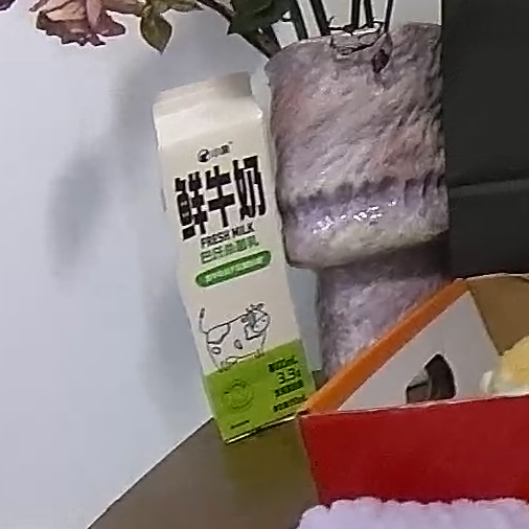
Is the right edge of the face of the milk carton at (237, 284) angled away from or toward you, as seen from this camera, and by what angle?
away by 6°
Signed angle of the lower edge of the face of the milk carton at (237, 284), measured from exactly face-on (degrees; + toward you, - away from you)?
-4
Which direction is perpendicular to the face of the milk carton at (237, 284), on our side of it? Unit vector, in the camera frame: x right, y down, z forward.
x=0.14, y=0.04, z=-0.99
